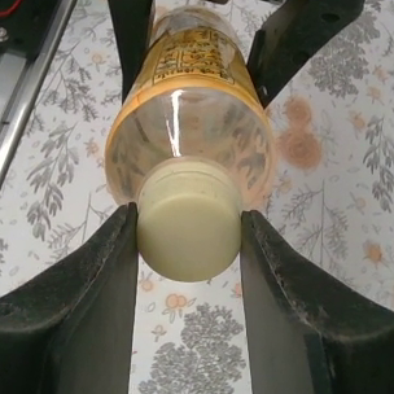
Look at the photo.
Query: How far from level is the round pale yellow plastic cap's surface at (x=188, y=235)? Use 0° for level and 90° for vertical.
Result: 47 degrees.
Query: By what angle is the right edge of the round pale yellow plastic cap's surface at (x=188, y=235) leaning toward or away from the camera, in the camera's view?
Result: Away by 1 degree.
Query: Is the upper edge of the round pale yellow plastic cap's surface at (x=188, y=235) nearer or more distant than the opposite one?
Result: Nearer.
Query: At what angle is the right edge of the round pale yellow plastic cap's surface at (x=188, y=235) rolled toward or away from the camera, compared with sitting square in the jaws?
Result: Away by 2 degrees.
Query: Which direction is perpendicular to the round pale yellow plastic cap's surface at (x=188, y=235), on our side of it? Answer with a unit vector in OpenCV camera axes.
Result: x=0.02, y=0.43, z=-0.90
